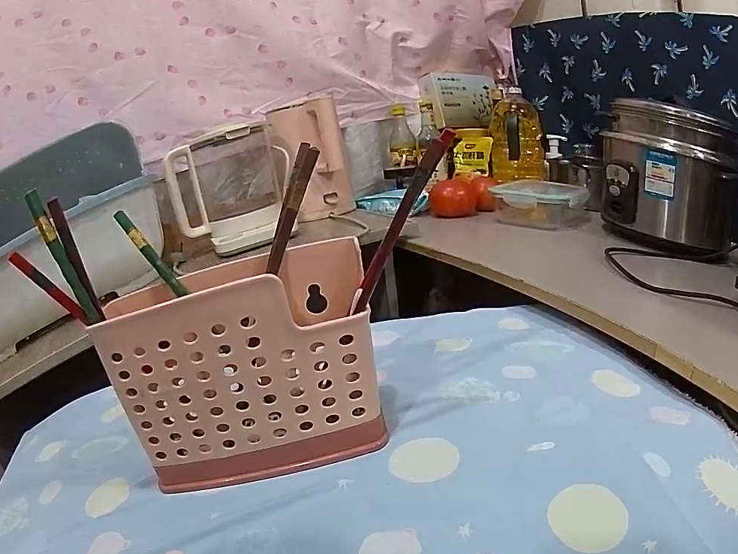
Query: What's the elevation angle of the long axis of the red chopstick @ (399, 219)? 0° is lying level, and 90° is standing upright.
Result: 60 degrees
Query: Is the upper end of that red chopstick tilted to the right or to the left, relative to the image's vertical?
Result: right
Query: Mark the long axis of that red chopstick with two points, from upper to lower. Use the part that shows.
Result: (447, 127) and (354, 314)
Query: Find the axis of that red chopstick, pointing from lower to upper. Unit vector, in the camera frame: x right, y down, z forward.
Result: (0.39, -0.88, -0.26)
